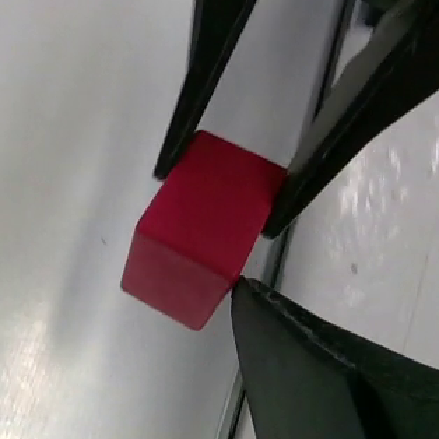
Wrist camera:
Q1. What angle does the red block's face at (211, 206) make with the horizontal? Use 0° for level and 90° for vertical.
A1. 23 degrees

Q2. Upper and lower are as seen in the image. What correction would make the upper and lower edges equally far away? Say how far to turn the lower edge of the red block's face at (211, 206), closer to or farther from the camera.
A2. Turn it farther from the camera by 33 degrees

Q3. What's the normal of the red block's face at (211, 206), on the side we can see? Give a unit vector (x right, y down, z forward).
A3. (0.25, -0.51, -0.82)

